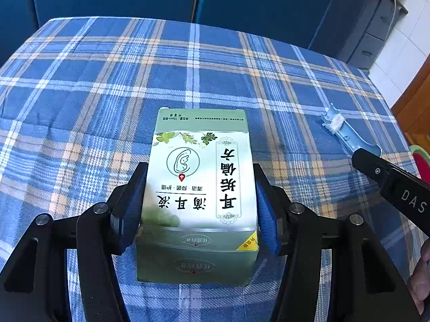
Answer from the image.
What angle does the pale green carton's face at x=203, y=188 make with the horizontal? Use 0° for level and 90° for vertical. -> 9 degrees
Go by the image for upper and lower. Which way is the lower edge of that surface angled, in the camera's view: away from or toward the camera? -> toward
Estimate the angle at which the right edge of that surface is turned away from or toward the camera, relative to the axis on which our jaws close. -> 1 degree toward
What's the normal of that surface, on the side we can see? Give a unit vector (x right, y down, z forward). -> (0.06, -0.45, -0.89)
